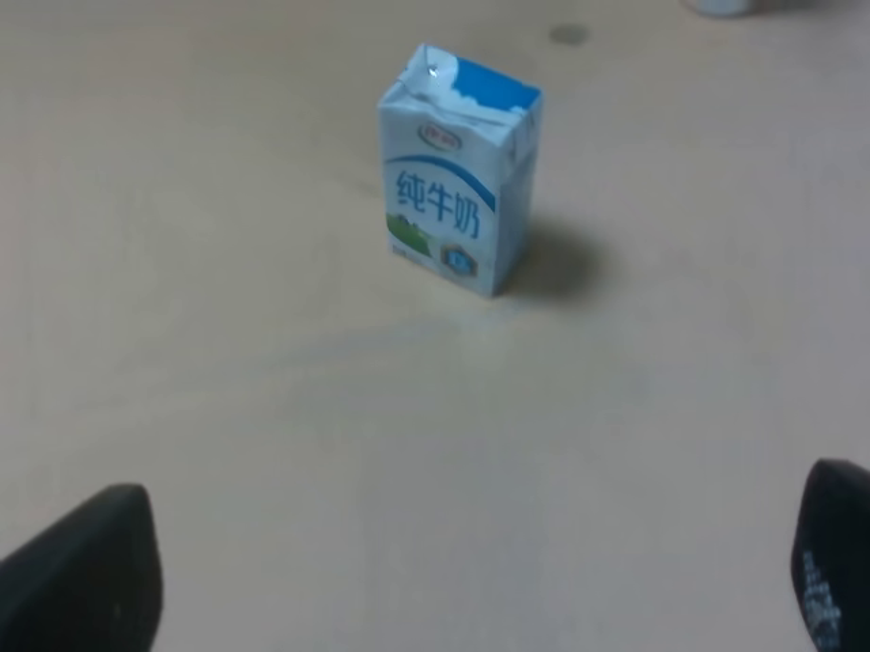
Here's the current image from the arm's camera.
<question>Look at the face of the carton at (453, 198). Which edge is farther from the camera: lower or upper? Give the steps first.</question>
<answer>Normal (right, down, forward): [-0.50, 0.71, -0.49]
Result: Lower</answer>
